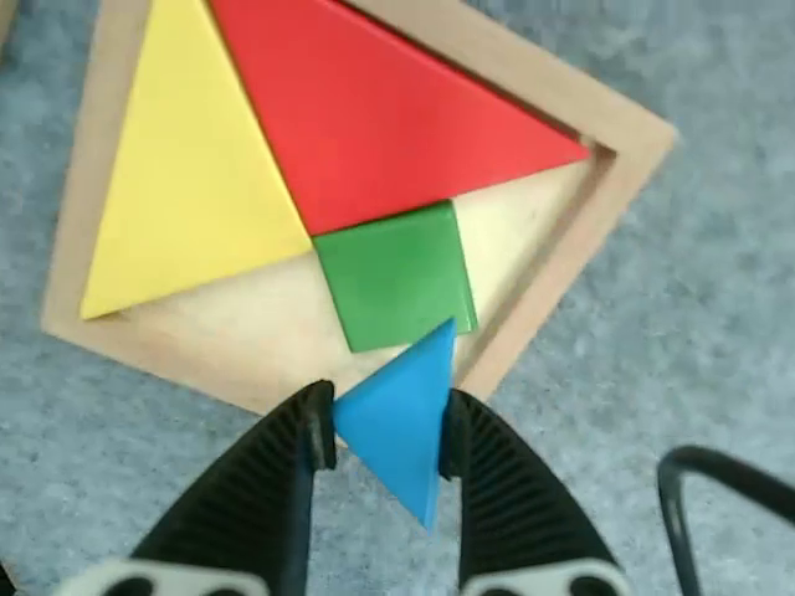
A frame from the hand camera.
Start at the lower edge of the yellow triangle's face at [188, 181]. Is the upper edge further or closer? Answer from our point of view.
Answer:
Closer
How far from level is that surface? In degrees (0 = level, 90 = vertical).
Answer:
2 degrees
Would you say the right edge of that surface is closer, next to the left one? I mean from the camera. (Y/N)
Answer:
Y
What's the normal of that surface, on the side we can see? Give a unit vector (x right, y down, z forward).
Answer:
[-0.07, 0.46, -0.89]
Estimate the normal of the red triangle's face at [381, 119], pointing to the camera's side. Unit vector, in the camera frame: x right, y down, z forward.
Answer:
[-0.06, 0.46, -0.88]
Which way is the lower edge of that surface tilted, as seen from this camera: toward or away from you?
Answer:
Away from me
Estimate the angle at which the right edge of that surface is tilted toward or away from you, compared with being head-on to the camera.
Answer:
Toward me by 5 degrees
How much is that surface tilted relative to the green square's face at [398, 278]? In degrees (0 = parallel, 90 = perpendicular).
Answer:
1 degree
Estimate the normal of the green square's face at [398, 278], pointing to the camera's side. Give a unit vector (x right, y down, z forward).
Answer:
[-0.07, 0.48, -0.87]
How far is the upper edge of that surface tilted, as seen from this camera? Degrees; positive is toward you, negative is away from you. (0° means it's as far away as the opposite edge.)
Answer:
27
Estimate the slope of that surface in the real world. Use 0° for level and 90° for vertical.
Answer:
0 degrees
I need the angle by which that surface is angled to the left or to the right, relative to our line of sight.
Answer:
To the left by 4 degrees
